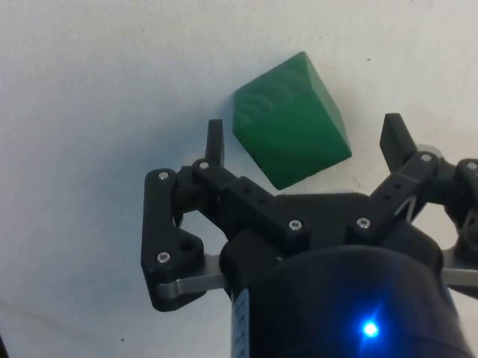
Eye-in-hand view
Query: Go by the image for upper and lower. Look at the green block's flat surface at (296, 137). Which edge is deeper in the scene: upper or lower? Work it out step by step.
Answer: Normal (right, down, forward): [-0.05, 0.59, -0.81]
Result: Lower.
